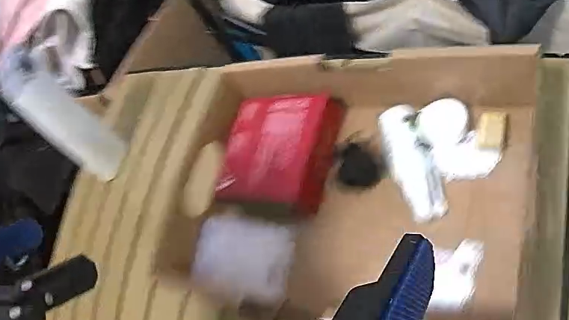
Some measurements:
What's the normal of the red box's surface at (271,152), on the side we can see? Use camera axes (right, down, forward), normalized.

x=-0.53, y=-0.45, z=-0.71

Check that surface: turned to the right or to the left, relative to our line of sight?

to the left

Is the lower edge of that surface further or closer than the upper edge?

closer

